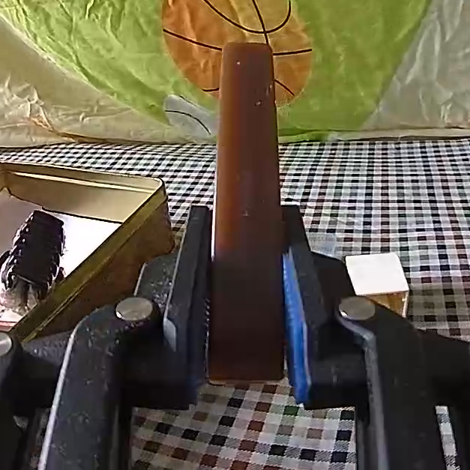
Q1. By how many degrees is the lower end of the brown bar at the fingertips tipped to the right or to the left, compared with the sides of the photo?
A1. To the left by 1°.

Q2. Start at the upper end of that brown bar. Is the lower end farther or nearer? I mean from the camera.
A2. Nearer.

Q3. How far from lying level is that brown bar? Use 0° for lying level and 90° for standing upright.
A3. 36°.

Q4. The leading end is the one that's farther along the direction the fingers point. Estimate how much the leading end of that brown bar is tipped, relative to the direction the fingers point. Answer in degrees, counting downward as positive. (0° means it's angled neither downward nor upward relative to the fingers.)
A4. -37

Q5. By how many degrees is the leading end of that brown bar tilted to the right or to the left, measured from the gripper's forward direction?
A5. To the right by 2°.

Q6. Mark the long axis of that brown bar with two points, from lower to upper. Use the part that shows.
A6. (x=243, y=383) and (x=251, y=43)

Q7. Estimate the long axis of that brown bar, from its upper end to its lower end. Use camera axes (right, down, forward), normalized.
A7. (-0.03, 0.93, -0.37)

